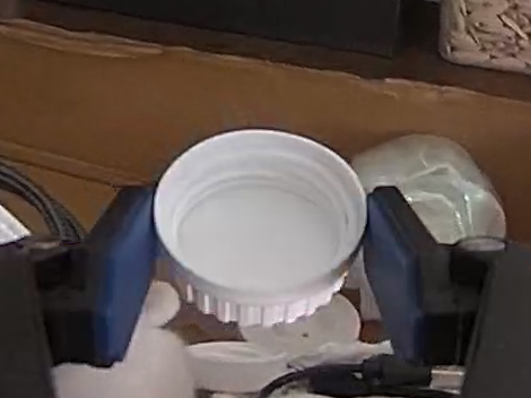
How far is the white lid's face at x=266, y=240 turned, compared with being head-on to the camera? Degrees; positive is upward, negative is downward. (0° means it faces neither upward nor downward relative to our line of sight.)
34

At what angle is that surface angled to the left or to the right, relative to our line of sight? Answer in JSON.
{"direction": "left", "degrees": 1}

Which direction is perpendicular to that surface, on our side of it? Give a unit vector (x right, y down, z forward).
(-0.02, -0.59, -0.80)

